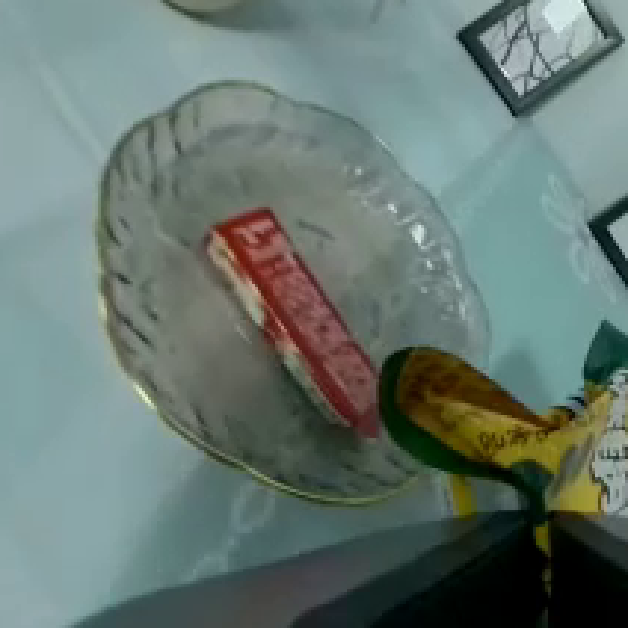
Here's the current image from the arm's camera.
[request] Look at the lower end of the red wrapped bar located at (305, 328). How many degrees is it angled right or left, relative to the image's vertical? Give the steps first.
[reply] Ends: lower (379, 432); upper (235, 216)
Result: 34 deg right
